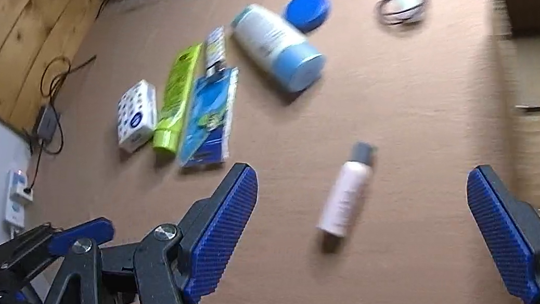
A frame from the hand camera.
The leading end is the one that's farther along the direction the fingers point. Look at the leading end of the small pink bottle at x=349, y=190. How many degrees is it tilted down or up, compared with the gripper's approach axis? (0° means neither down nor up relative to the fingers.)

46° up.

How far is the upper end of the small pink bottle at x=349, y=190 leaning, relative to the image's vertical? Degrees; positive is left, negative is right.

-22

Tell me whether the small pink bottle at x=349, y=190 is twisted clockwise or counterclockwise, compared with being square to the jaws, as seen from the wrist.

Clockwise.

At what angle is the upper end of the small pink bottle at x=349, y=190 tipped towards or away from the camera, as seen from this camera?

9° away from the camera.

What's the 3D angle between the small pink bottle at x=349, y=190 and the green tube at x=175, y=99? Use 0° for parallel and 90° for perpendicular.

32°.

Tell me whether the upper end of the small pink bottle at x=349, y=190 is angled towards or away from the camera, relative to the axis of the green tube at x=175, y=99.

Towards the camera.

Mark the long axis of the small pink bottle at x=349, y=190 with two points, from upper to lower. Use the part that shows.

x=368, y=144 and x=330, y=235

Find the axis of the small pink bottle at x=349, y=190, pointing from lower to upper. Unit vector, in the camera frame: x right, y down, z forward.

(0.45, -0.88, 0.15)

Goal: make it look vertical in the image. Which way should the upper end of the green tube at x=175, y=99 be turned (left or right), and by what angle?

Turn it 14° left.

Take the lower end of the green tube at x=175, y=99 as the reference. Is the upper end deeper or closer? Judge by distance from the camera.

Deeper.

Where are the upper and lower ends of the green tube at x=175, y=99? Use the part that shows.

x=192, y=40 and x=163, y=158

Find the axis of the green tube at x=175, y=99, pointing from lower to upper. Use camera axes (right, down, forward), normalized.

(0.01, -0.88, 0.48)

